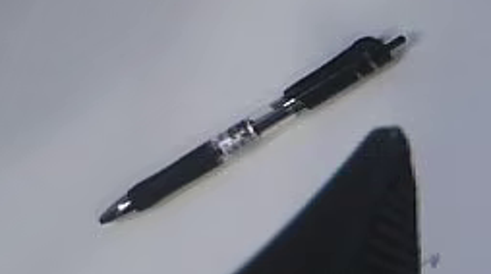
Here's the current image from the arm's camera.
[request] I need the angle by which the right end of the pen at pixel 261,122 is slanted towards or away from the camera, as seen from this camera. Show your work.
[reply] Ends: right 403,33; left 101,223
Axis, left to right (right, down, forward): [0.82, -0.52, -0.24]
Result: 13° towards.
